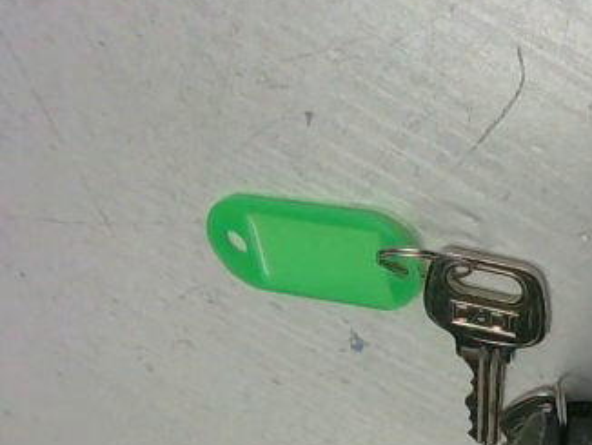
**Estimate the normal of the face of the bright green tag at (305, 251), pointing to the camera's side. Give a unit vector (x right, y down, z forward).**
x=-0.55, y=0.48, z=-0.68

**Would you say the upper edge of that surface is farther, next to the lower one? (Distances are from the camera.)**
no

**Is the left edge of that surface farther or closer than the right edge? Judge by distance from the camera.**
farther

